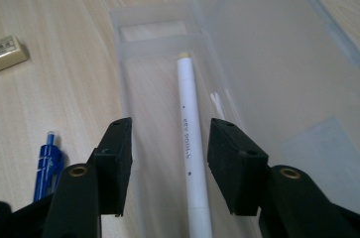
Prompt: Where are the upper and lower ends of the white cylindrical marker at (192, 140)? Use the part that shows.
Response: (182, 53) and (201, 237)

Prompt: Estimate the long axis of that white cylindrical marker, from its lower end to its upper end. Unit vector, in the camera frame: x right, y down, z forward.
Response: x=-0.07, y=-0.90, z=0.43

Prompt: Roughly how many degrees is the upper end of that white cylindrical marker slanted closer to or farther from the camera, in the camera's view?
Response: 23° farther from the camera.

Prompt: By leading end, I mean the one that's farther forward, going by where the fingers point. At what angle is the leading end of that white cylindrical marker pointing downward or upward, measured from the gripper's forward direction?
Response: 46° upward.

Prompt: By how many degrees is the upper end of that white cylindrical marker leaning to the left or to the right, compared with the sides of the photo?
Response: 6° to the left.

